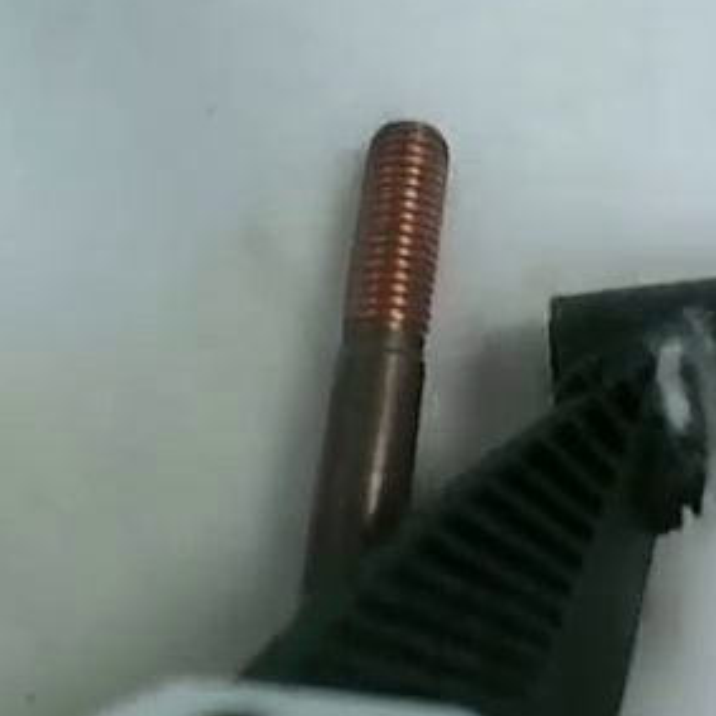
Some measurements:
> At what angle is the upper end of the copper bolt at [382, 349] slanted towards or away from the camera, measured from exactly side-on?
17 degrees away.
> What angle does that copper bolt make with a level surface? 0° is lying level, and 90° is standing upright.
3 degrees.
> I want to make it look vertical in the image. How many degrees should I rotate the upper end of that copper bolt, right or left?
Turn it 7 degrees left.
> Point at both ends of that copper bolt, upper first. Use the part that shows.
[411, 121] and [350, 594]
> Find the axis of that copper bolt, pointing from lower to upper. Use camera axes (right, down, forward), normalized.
(0.10, -0.96, 0.27)
